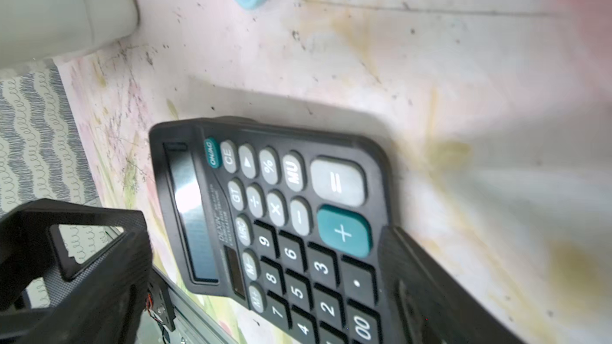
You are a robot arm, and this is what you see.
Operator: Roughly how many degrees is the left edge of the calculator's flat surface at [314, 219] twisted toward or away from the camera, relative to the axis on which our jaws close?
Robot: 37° away
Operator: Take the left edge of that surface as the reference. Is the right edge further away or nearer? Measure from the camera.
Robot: nearer
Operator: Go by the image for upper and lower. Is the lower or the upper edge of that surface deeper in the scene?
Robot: lower
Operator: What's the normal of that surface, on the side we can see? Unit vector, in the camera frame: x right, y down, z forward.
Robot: [-0.50, 0.45, -0.74]
